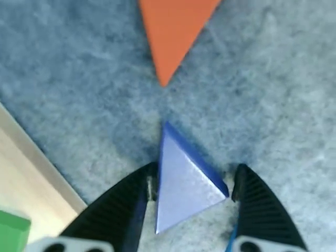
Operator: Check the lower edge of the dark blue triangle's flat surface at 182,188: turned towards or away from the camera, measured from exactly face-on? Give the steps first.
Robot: Normal (right, down, forward): (-0.09, 0.42, -0.90)
Result: Away
